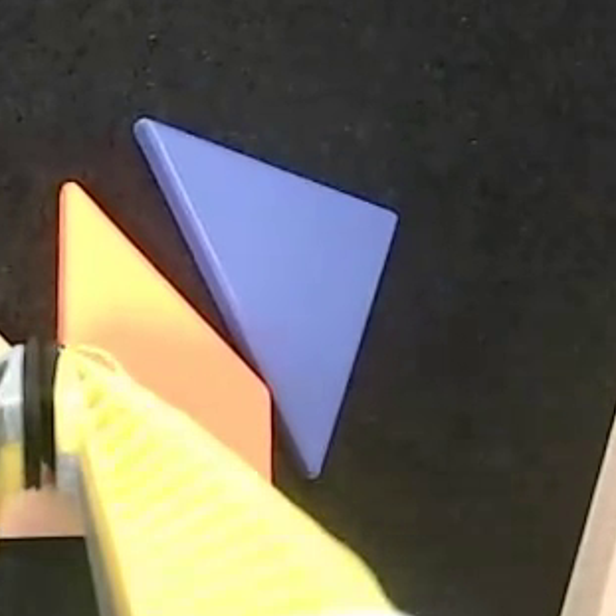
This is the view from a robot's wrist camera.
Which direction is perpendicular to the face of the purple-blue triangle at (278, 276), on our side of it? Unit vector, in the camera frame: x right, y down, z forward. [0.33, -0.03, -0.94]
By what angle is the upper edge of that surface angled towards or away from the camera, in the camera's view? 4° away.
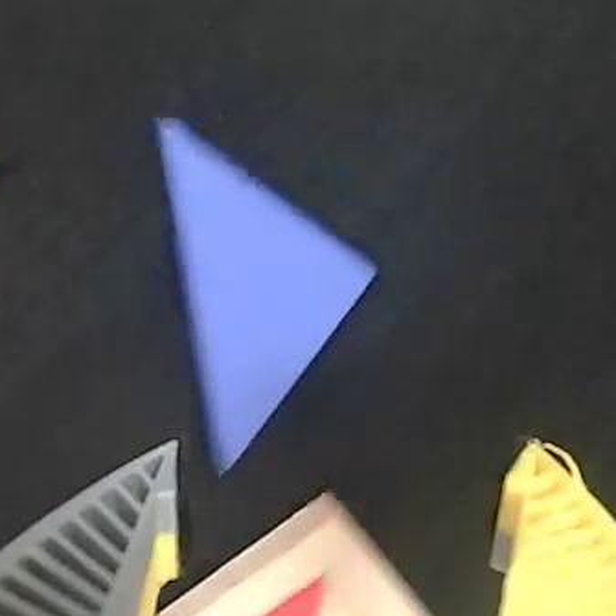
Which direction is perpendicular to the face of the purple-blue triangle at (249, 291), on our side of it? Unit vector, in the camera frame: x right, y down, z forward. [0.26, 0.27, -0.93]
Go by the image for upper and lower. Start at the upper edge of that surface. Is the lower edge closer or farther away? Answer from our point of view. Farther away.
